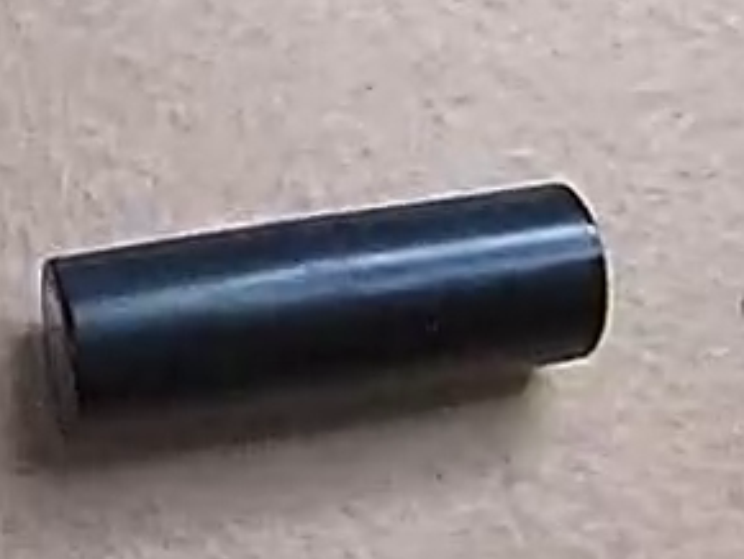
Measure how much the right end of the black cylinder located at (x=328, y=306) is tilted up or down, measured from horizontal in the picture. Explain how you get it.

Ends: right (x=608, y=255); left (x=45, y=355)
Result: 10° up

